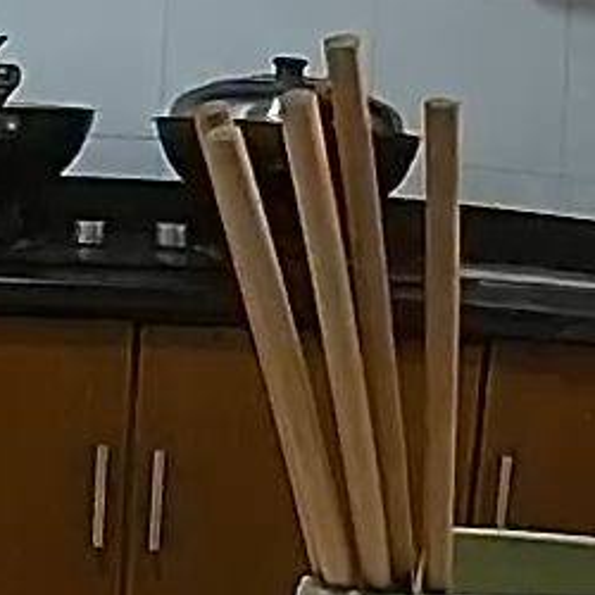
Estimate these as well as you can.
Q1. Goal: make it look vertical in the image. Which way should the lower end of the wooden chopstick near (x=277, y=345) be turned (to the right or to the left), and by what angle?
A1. Turn it 15° left.

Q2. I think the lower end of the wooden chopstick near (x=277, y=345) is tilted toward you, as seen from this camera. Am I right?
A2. No.

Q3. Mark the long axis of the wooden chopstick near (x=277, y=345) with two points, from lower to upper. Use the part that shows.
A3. (x=339, y=589) and (x=209, y=104)

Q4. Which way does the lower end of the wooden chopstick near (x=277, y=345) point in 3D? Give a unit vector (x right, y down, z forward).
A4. [0.21, 0.84, 0.50]

